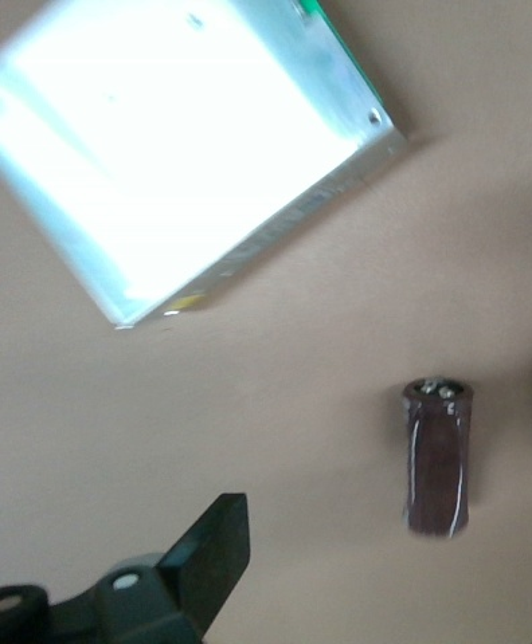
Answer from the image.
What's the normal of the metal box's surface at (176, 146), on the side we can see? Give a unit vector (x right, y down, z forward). (-0.37, 0.19, -0.91)
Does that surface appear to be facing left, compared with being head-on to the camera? Yes.
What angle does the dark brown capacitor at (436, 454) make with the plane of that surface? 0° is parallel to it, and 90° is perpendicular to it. 3°.
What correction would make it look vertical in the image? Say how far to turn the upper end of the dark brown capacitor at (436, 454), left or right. 0°.
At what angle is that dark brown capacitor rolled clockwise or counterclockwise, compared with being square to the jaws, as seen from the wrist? 1° clockwise.
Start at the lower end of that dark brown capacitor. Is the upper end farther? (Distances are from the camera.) No.
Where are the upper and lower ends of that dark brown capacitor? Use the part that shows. (436, 377) and (436, 537)
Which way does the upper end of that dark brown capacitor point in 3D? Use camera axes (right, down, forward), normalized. (-0.05, -0.99, -0.13)
